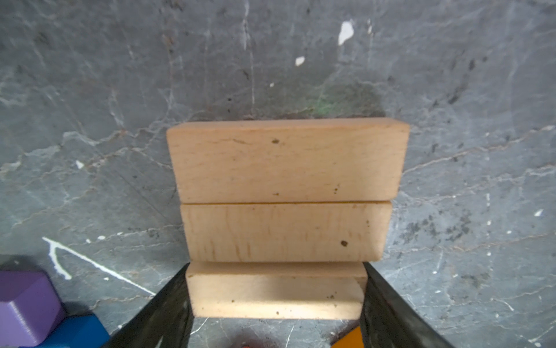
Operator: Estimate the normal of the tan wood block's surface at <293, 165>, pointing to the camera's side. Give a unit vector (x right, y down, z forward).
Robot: [-0.01, 0.38, -0.92]
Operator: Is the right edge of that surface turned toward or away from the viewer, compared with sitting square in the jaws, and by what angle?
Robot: 2 degrees toward
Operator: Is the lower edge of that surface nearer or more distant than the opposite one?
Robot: more distant
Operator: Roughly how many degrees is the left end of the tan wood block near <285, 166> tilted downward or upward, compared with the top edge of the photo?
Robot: 0 degrees
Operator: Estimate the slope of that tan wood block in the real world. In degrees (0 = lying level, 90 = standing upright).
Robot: 0 degrees
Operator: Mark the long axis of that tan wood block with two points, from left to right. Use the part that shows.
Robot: <166, 165> and <409, 167>
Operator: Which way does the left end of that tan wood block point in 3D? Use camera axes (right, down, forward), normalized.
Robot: [-1.00, -0.01, 0.01]
